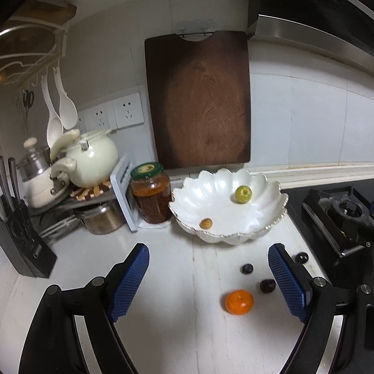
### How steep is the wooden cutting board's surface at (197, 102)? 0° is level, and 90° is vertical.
89 degrees

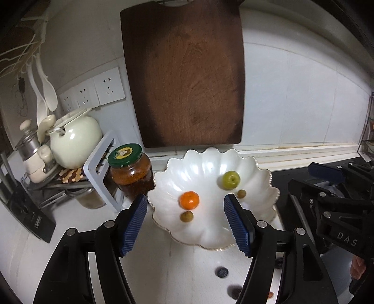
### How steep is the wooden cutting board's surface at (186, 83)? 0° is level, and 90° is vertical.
88 degrees

